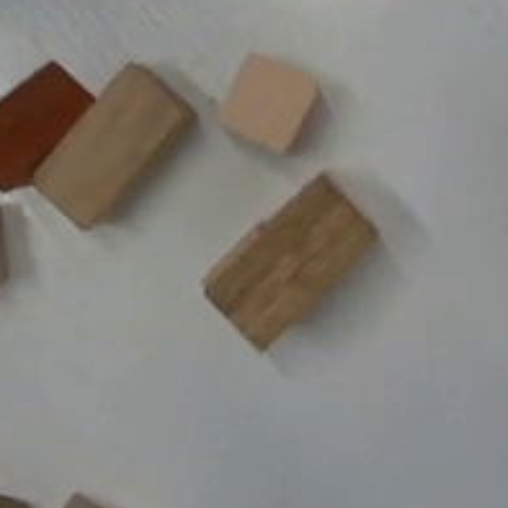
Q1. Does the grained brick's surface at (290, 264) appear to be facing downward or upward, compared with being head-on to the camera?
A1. down

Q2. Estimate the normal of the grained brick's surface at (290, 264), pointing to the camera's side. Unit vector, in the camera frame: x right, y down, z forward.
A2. (-0.08, 0.13, -0.99)

